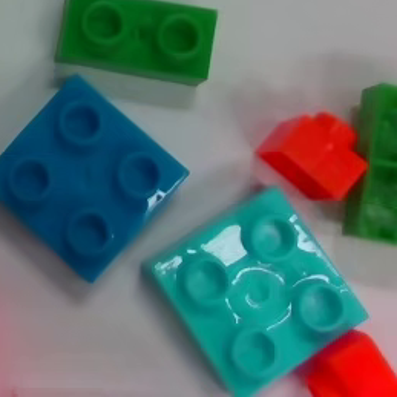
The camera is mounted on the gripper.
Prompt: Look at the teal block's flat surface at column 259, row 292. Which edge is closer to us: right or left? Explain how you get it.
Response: Normal (right, down, forward): x=0.17, y=-0.02, z=-0.99
Result: The left edge.

